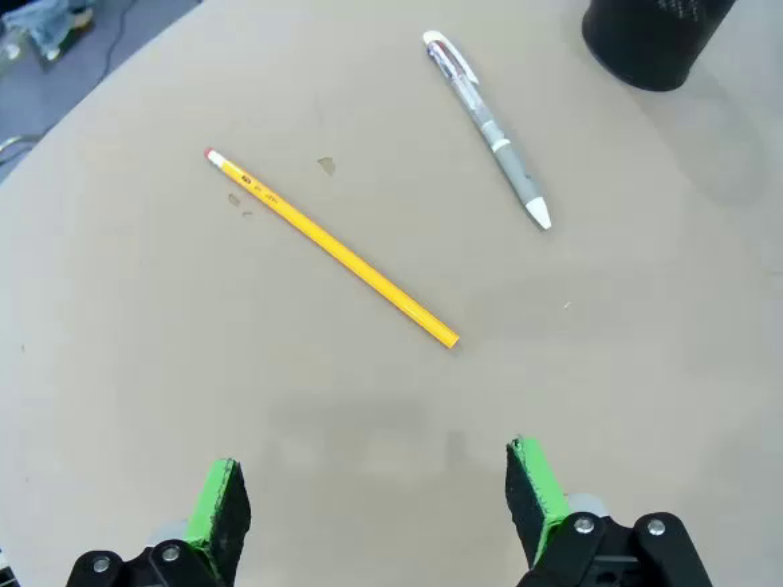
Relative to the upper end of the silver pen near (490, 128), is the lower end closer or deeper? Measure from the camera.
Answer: closer
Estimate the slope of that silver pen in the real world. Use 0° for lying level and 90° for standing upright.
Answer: 1°
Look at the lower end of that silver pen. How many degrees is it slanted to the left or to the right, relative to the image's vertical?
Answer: 30° to the right
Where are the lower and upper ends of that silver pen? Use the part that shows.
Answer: (545, 230) and (428, 30)
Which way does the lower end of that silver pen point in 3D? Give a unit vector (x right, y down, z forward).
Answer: x=0.38, y=0.90, z=-0.21
